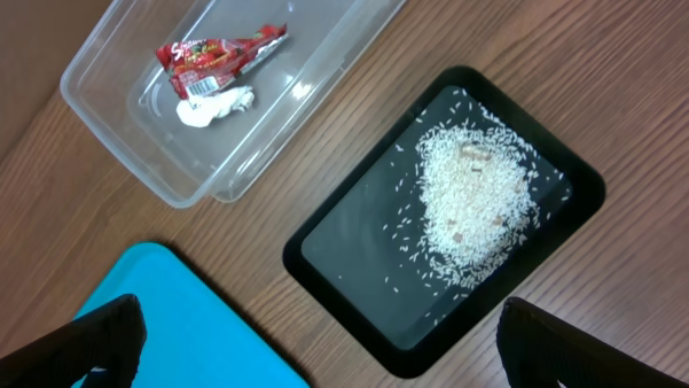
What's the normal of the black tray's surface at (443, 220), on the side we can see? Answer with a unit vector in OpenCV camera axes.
[-0.13, 0.07, -0.99]
